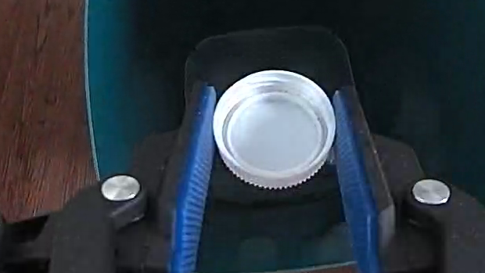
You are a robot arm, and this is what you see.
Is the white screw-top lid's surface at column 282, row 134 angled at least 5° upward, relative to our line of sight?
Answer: yes
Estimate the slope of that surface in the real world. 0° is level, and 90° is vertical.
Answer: 20°
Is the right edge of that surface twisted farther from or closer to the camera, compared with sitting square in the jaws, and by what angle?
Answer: farther by 12°
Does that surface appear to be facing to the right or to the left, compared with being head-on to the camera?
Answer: right
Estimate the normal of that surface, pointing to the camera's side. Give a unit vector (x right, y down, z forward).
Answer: (0.17, -0.35, -0.92)
